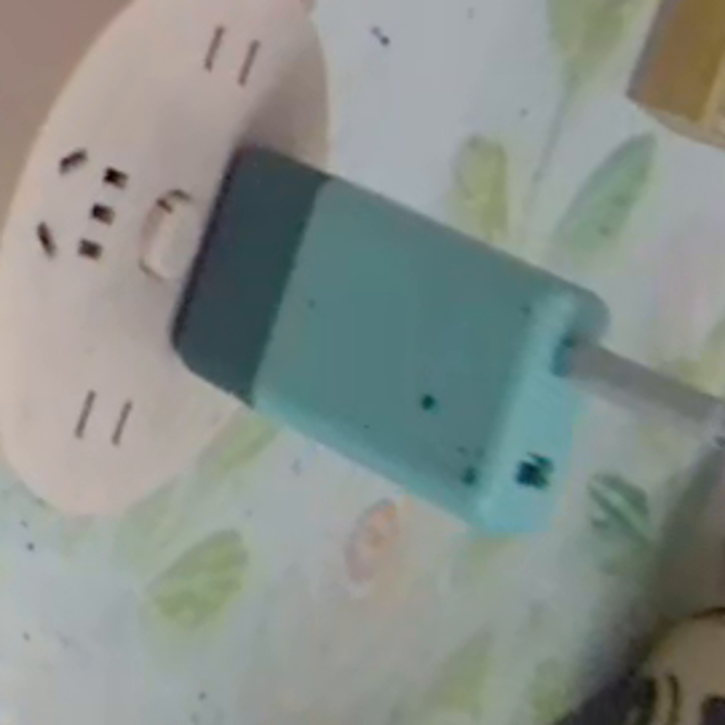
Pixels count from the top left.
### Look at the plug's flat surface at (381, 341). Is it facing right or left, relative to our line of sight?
Left

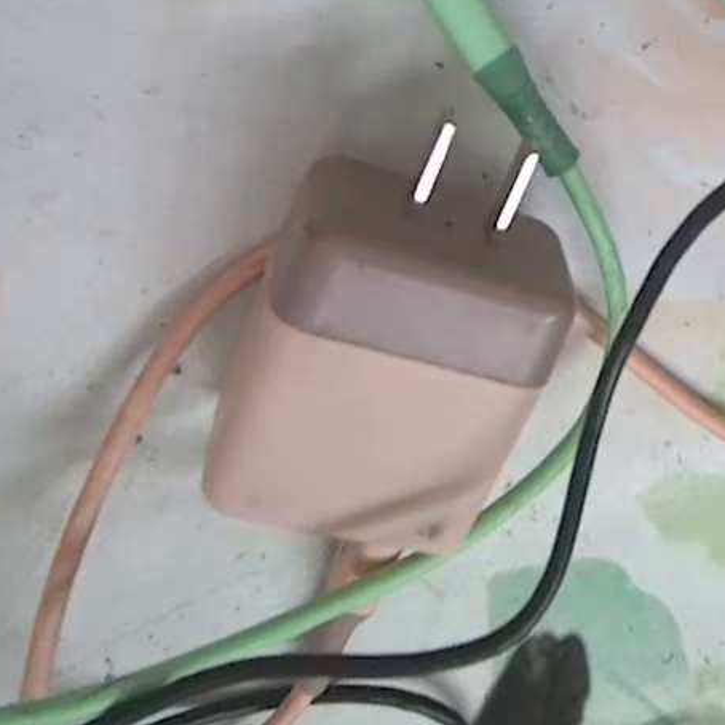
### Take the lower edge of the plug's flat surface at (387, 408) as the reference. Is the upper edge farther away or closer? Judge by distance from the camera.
Closer

